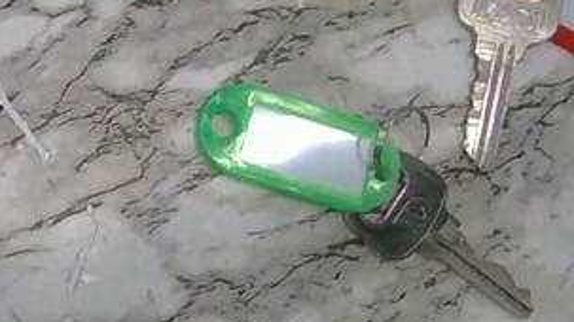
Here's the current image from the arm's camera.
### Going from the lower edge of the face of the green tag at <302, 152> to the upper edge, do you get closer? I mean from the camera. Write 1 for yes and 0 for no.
0

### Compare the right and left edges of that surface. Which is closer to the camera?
the left edge

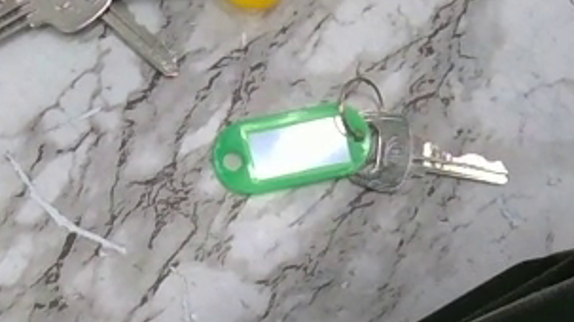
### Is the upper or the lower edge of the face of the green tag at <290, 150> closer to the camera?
the lower edge

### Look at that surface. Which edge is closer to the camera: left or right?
the left edge

